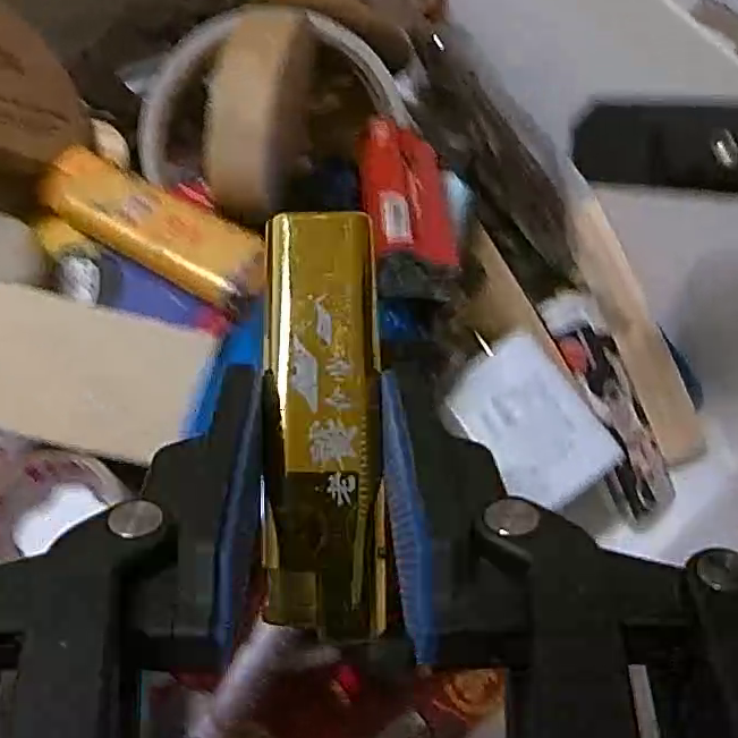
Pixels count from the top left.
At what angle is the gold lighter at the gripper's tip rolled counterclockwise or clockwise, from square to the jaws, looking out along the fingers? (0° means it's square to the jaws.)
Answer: counterclockwise by 1 deg
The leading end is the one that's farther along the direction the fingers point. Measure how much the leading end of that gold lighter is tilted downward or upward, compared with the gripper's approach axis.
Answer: upward by 54 deg
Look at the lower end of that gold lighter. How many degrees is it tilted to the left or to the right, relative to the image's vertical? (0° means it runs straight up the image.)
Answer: to the right by 1 deg
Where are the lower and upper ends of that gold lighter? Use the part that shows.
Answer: (326, 642) and (320, 212)
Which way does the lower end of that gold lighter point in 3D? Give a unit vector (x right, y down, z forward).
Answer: [0.03, 0.99, -0.14]
